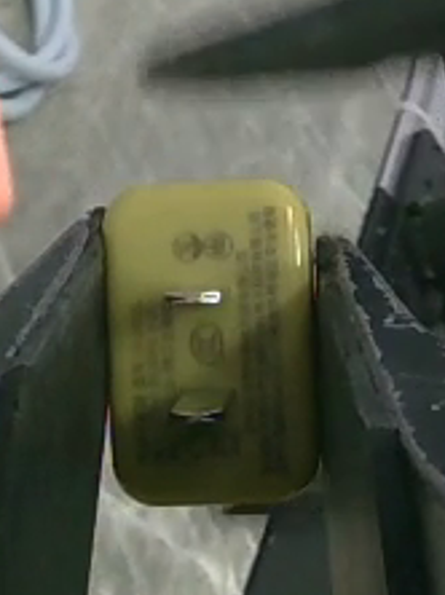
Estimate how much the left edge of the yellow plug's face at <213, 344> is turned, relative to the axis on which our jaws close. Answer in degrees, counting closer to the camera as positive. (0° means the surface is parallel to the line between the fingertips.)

1

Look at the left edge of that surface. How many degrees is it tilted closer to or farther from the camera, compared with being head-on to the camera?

2° farther from the camera

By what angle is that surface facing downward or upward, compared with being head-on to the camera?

0°

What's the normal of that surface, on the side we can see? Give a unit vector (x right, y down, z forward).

(-0.03, -0.03, -1.00)

